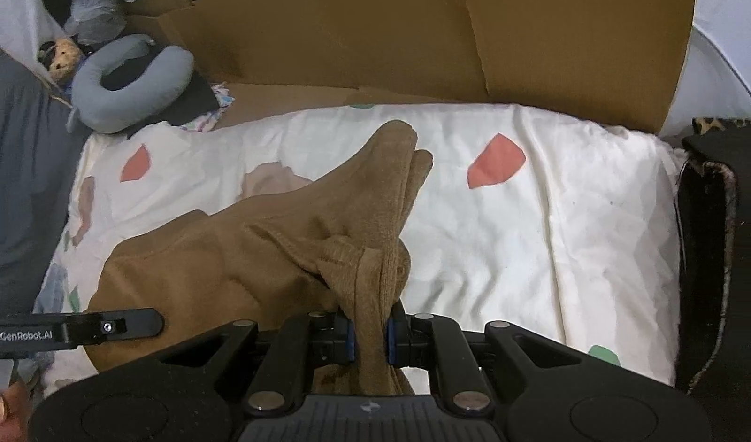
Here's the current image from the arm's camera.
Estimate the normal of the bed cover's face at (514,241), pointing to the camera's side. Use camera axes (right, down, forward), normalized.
[-0.30, -0.53, -0.79]
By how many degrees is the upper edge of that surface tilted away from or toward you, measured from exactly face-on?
29° away.
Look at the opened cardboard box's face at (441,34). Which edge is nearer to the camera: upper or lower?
Upper.
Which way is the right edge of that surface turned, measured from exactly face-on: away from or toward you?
Toward.
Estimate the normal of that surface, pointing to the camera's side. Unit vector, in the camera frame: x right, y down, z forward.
[-0.48, 0.79, -0.38]
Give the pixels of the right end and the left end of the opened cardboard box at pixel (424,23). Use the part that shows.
(689,75) and (155,52)
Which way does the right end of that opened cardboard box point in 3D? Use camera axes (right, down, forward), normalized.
[0.84, 0.28, -0.47]
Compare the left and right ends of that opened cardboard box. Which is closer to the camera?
Right.
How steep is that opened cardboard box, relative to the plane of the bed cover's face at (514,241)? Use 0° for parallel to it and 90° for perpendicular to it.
2°.
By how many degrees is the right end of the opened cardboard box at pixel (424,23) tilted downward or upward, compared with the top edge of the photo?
2° down.
